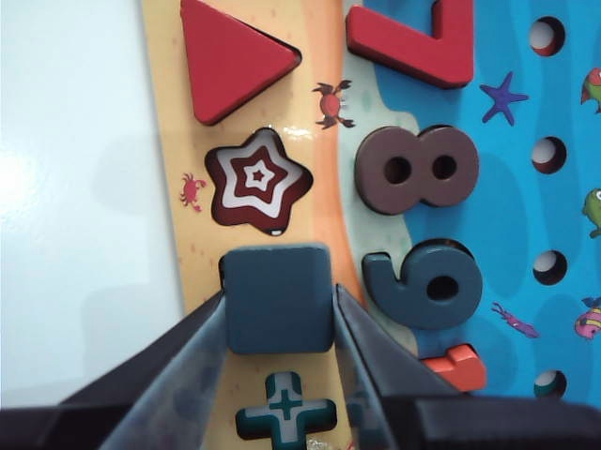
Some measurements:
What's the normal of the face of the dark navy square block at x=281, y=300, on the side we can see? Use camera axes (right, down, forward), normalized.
x=-0.08, y=0.05, z=-1.00
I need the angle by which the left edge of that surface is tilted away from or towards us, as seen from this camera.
8° away
